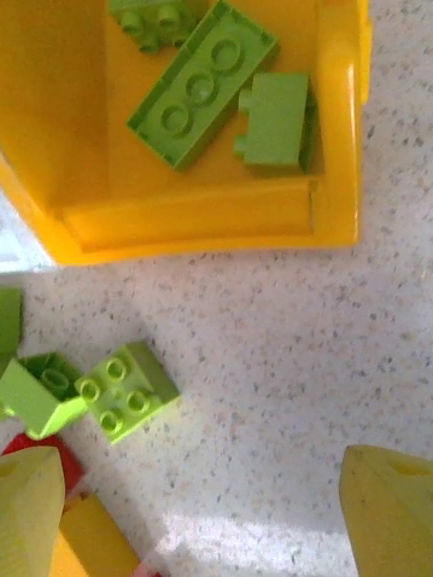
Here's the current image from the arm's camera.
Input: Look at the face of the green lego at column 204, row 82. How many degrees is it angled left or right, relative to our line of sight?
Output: Left by 18 degrees
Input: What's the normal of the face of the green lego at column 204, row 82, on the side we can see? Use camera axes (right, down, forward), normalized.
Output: x=-0.26, y=0.02, z=-0.97
